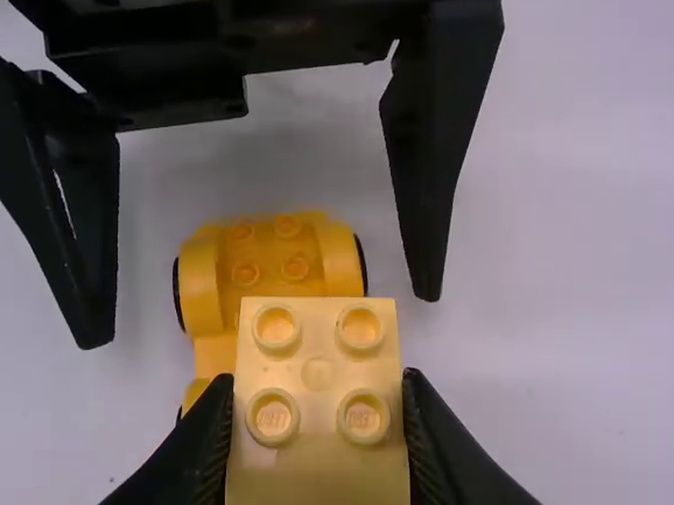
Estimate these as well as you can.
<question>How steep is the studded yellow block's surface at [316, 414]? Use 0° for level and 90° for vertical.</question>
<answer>5°</answer>
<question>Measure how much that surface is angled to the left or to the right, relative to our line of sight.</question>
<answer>to the right by 3°</answer>
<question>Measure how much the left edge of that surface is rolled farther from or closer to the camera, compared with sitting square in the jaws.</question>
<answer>closer to the camera by 4°</answer>
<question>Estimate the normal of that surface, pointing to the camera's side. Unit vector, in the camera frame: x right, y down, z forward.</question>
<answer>(0.10, -0.39, -0.92)</answer>
